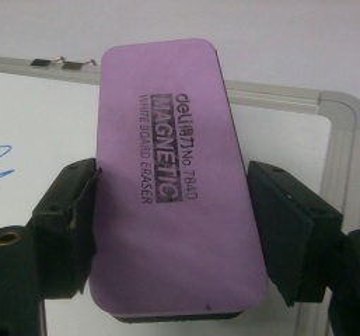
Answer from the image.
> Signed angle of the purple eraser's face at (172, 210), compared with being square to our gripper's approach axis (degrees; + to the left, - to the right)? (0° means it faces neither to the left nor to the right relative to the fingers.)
7
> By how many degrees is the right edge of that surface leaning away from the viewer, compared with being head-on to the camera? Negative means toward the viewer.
1
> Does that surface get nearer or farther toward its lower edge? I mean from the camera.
Nearer.
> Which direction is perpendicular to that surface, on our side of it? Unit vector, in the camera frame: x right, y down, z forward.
(0.03, -0.38, -0.93)
